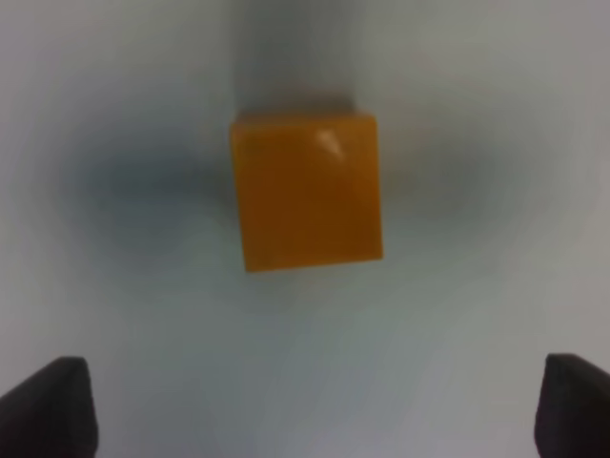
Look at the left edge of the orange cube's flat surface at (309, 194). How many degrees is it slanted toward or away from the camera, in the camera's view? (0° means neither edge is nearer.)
toward by 4°
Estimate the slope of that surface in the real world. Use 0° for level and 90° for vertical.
2°
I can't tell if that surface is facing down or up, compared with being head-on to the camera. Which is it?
down
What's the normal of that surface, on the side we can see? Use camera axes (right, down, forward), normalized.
(0.06, 0.24, -0.97)
